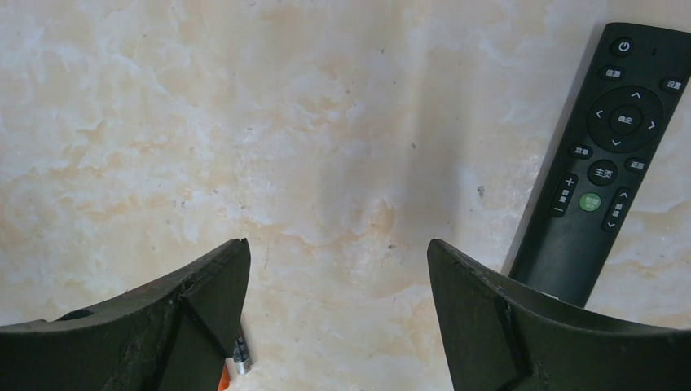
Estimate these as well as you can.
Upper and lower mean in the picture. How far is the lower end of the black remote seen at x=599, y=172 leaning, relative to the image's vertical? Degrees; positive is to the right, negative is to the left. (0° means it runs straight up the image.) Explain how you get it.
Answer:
Ends: lower x=547, y=294; upper x=664, y=24
Result: -24
